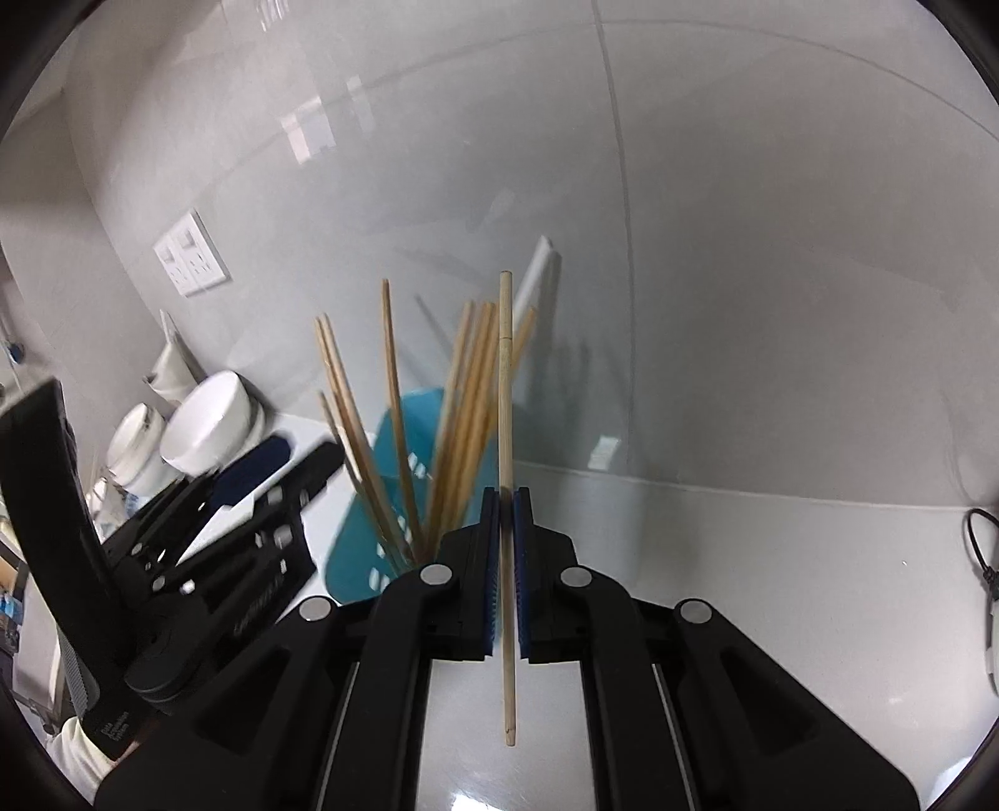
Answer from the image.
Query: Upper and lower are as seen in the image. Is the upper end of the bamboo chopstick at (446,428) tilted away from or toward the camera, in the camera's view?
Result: toward
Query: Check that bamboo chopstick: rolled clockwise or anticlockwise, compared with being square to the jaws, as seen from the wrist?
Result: clockwise
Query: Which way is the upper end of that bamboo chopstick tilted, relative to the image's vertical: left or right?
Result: right
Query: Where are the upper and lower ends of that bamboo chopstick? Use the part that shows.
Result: (469,301) and (426,556)
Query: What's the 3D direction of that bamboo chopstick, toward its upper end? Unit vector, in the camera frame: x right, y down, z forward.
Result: x=0.20, y=-0.94, z=-0.27
